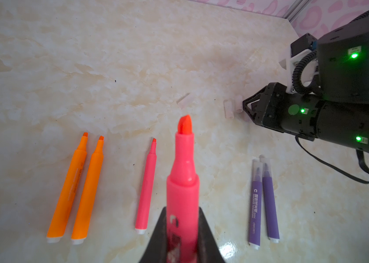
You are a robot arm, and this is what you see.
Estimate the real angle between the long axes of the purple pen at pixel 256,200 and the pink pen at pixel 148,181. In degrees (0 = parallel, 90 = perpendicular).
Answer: 13 degrees
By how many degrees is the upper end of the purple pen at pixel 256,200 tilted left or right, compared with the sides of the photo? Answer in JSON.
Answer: {"direction": "right", "degrees": 2}
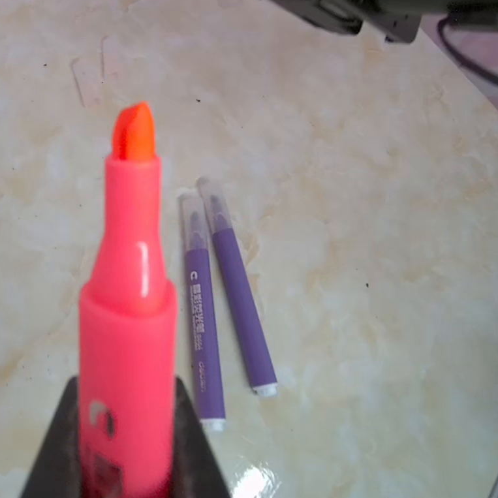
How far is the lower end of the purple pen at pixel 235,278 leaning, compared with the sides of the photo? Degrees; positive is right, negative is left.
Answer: 15
